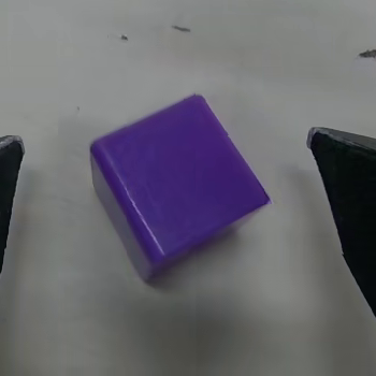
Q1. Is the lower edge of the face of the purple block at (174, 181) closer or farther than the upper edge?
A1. Closer

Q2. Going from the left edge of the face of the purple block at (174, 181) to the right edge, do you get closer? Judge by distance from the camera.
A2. No

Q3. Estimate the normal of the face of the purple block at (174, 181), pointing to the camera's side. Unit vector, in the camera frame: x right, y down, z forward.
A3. [0.17, -0.31, -0.94]

